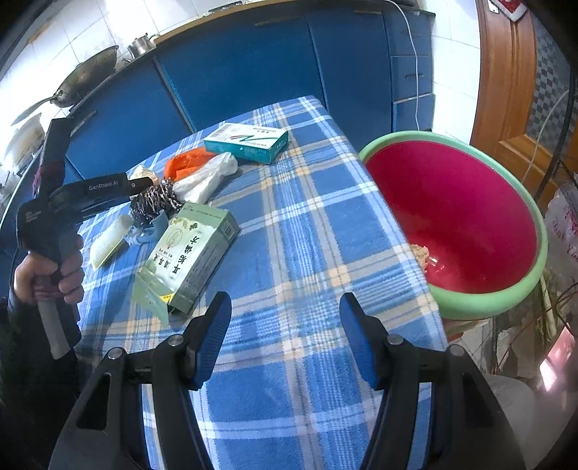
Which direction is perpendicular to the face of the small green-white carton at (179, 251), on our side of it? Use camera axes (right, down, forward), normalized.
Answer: x=-0.26, y=-0.54, z=-0.80
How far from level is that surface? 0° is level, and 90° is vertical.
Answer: 3°
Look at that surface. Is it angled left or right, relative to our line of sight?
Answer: left
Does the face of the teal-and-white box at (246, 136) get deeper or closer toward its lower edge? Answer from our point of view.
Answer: closer
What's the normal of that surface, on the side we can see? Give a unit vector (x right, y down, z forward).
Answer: x=-0.01, y=-0.59, z=-0.80
